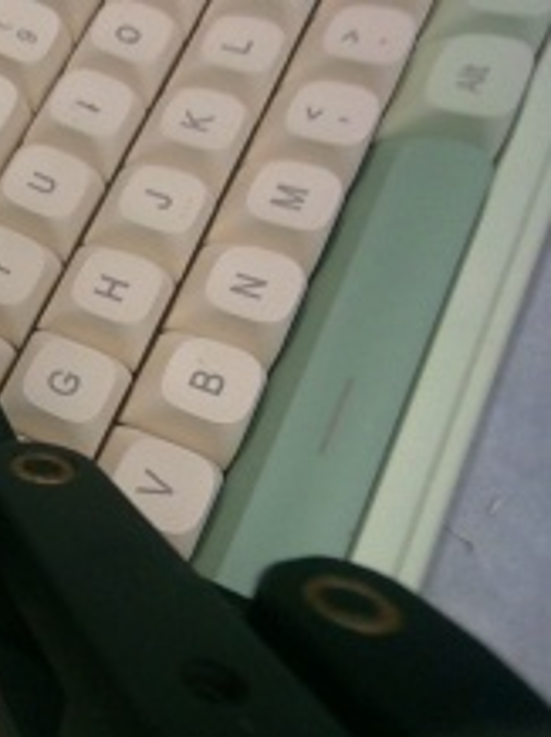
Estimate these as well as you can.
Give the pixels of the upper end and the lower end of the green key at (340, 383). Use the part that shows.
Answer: (446, 139) and (248, 594)
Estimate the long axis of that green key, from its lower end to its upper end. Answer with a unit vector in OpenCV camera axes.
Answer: [0.31, -0.81, 0.50]
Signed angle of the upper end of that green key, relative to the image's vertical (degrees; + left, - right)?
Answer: -24
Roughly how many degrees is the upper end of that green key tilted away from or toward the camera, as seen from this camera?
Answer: 33° away
